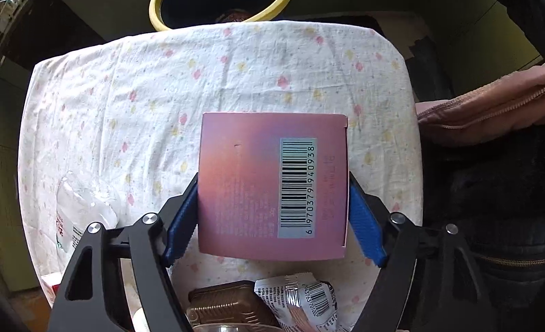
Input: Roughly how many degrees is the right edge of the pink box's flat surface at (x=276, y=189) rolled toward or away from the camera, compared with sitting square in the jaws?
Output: toward the camera by 3 degrees
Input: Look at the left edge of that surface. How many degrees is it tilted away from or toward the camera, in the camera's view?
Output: 0 degrees
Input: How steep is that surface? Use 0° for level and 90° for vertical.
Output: 1 degree
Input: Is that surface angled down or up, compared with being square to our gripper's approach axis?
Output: up
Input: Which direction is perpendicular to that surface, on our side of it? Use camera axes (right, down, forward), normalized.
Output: (-0.03, -0.05, -1.00)
